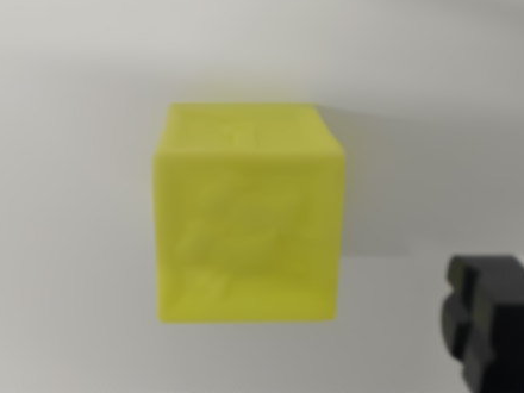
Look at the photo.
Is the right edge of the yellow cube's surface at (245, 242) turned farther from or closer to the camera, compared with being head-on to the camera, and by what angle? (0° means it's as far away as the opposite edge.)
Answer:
5 deg farther from the camera
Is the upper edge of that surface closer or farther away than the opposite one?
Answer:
Closer
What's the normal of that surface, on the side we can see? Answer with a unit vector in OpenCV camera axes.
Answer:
(0.10, 0.41, -0.91)
